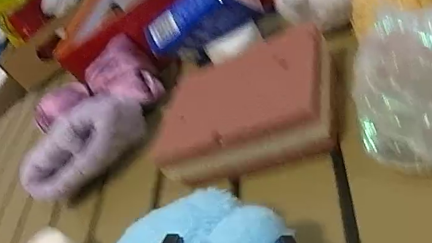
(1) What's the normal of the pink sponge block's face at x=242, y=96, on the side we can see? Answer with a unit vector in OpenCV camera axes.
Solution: x=-0.57, y=-0.60, z=-0.56
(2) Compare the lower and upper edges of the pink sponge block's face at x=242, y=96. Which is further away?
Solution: the upper edge
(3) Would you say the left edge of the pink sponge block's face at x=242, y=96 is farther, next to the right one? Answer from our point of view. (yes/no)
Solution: yes
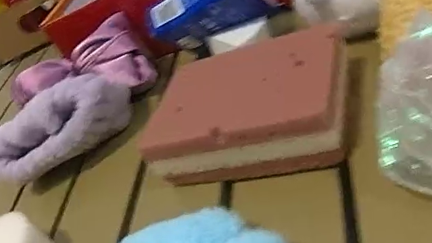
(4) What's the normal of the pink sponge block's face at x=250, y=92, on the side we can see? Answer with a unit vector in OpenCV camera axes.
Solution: x=-0.46, y=-0.69, z=-0.56
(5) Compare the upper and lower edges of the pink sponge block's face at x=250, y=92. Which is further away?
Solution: the upper edge
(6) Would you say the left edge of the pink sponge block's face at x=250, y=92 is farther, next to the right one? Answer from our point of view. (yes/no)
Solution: yes
